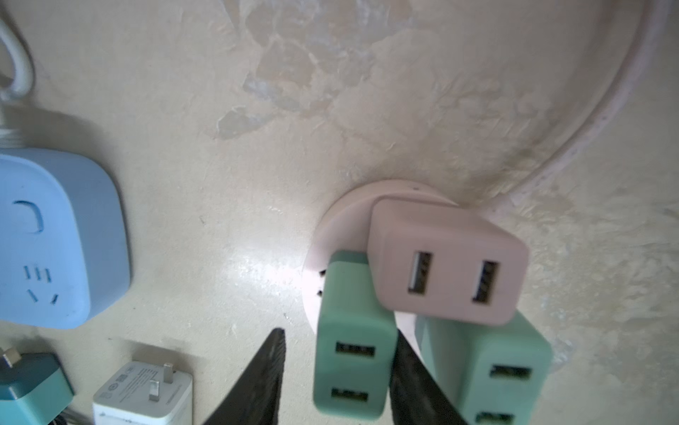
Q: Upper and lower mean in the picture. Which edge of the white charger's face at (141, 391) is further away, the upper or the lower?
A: Upper
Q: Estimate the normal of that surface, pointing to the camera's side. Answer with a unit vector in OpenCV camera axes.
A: x=0.18, y=-0.94, z=-0.29
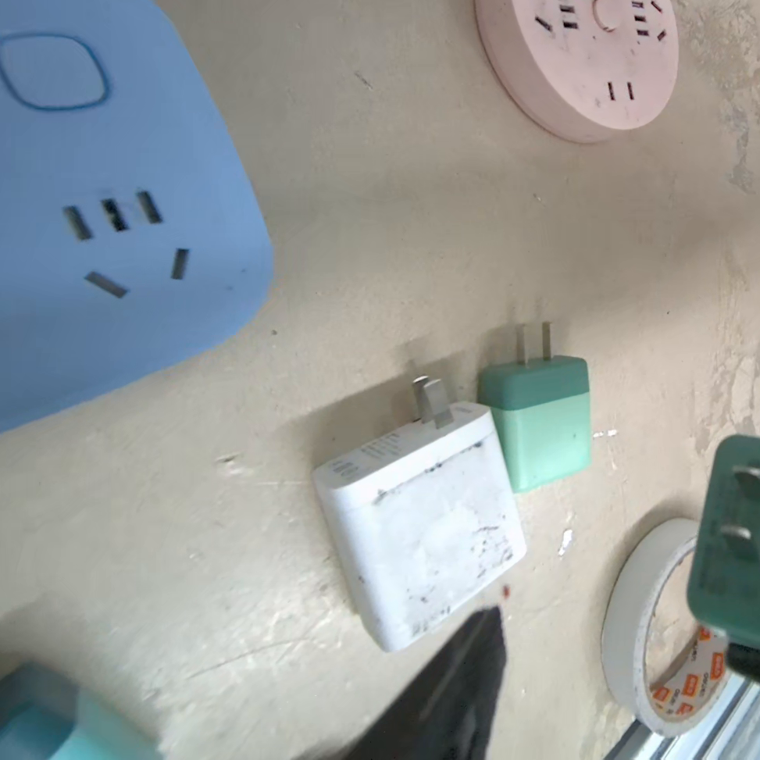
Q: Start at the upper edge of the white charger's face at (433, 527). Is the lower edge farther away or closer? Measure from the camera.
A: Farther away
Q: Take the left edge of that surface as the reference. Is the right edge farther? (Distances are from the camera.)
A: Yep
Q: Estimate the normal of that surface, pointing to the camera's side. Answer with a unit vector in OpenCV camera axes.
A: x=0.31, y=0.10, z=-0.95
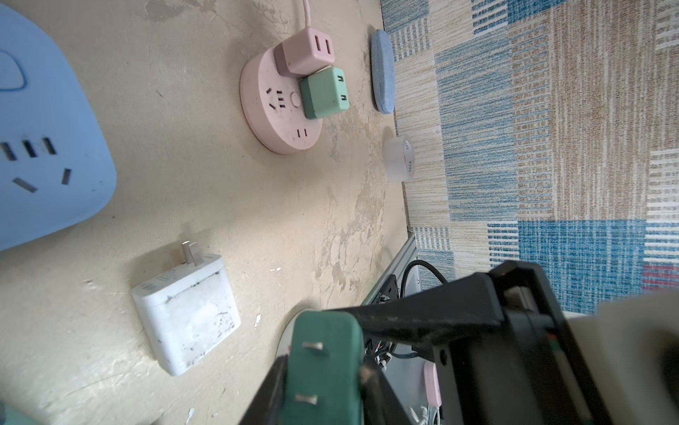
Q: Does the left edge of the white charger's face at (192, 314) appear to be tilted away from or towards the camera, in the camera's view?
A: Towards
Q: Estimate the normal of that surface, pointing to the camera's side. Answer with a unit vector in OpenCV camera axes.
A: x=0.84, y=-0.02, z=-0.54
